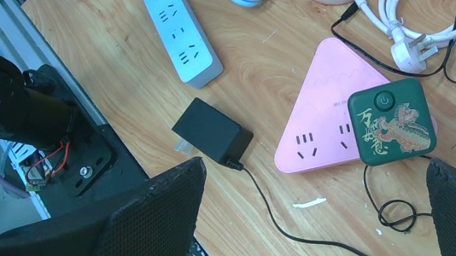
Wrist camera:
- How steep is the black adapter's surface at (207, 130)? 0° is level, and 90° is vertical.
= 2 degrees
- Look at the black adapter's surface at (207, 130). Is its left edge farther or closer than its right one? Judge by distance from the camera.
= farther
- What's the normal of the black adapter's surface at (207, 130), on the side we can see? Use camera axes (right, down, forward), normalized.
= [-0.48, -0.29, -0.83]
